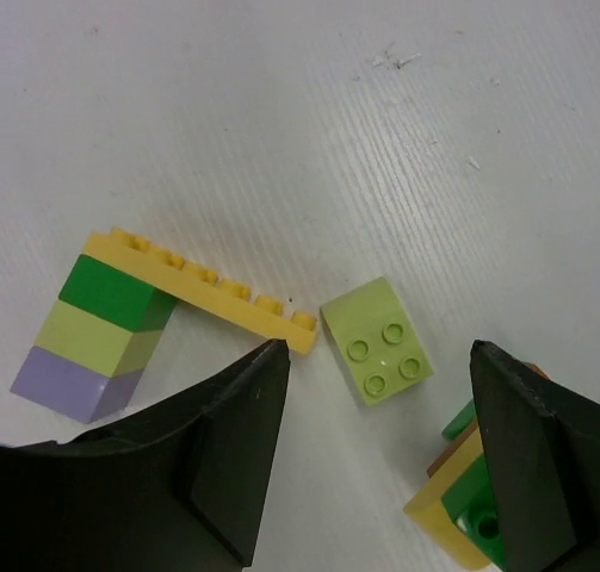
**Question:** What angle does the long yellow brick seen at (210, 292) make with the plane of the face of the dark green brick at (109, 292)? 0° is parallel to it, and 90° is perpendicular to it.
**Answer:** 3 degrees

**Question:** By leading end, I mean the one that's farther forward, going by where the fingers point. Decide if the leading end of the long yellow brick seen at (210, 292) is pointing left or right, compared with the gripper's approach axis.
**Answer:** left

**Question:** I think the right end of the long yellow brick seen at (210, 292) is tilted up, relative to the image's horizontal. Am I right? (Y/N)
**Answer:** N

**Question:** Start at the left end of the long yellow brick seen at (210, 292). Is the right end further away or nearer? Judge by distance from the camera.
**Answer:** nearer

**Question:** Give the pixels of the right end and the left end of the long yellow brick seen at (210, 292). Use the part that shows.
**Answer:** (314, 342) and (91, 234)

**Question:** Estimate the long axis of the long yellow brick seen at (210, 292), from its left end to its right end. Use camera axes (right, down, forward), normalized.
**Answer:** (0.89, 0.44, -0.12)

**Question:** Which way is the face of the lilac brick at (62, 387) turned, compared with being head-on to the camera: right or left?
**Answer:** left

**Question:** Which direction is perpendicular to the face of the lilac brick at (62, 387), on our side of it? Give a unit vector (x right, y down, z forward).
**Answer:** (-0.08, -0.02, -1.00)

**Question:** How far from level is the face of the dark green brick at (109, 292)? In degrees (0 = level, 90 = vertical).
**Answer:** 2 degrees

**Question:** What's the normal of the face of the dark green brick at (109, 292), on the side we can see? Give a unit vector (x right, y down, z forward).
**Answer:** (-0.04, -0.06, -1.00)

